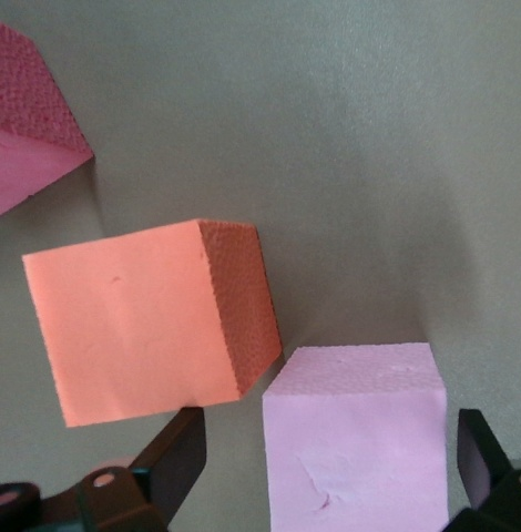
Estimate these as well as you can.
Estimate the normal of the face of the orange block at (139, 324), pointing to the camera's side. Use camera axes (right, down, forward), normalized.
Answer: (-0.27, 0.08, -0.96)
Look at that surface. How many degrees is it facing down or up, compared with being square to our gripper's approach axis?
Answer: 0 degrees
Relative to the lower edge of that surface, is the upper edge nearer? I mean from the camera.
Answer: Yes
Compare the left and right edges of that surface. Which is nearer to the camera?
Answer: Right
